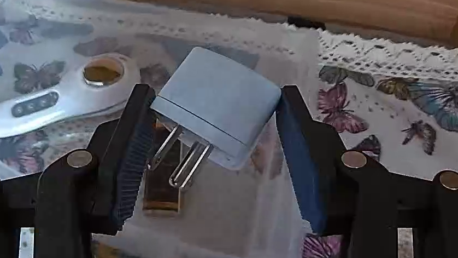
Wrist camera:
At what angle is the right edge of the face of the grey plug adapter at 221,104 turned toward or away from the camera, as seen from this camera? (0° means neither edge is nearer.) Away from the camera by 2 deg.
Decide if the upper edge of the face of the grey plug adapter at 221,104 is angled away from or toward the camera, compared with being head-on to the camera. Away from the camera.
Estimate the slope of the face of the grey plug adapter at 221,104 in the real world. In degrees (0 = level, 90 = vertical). 14 deg.
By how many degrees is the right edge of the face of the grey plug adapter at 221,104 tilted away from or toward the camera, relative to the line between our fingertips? Away from the camera by 1 deg.
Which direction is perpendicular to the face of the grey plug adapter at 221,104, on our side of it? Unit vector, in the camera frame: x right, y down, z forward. [0.06, -0.34, -0.94]
